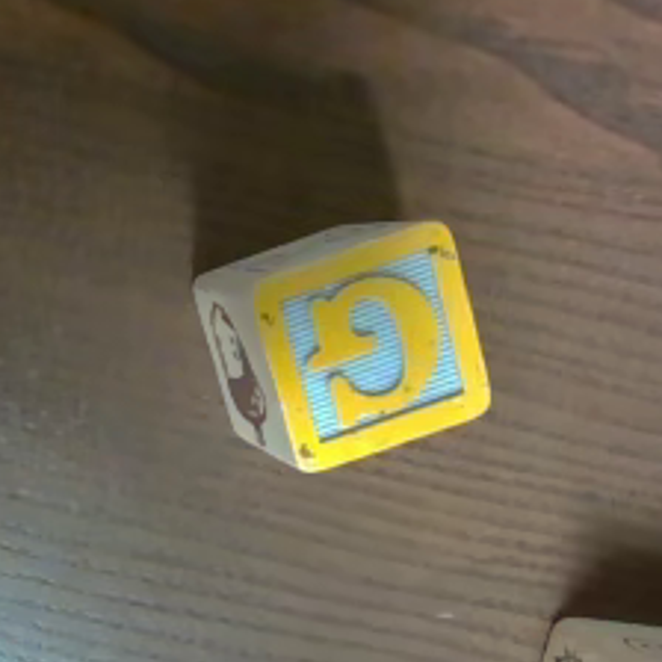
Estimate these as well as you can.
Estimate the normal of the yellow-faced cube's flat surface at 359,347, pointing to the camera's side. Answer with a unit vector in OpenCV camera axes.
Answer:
[0.40, 0.07, -0.92]
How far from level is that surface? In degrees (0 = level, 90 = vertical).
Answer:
0 degrees
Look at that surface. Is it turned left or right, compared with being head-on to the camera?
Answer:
Right
